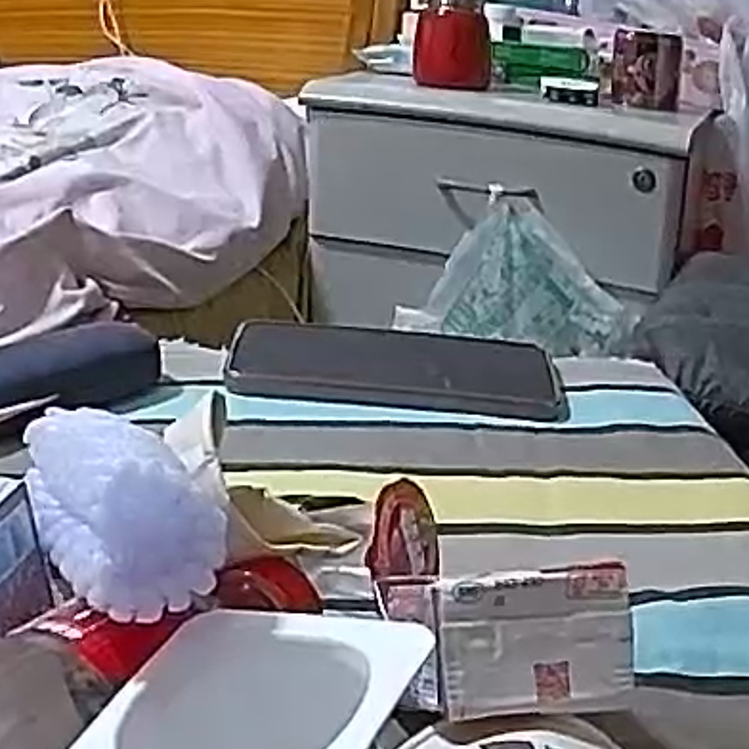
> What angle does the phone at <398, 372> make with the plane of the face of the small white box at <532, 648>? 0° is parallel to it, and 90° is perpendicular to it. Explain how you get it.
Ends: left <226, 357>; right <570, 391>
Axis, right to left (right, down, forward): x=-1.00, y=-0.09, z=0.01
Other normal: x=0.23, y=-0.22, z=-0.95
Result: 13°
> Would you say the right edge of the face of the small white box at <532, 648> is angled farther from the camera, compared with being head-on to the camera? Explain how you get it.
Normal (right, down, forward): x=0.23, y=-0.22, z=-0.95
Result: yes
